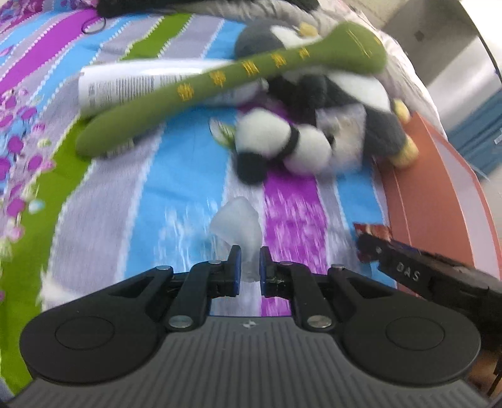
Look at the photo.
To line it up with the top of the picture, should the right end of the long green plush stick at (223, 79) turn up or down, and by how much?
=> turn it 19 deg down
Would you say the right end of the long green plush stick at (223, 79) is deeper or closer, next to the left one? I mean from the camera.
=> deeper
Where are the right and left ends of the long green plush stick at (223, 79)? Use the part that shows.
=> (383, 44) and (76, 152)
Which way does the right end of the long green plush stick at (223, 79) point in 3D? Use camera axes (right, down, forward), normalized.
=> x=0.85, y=-0.47, z=0.23
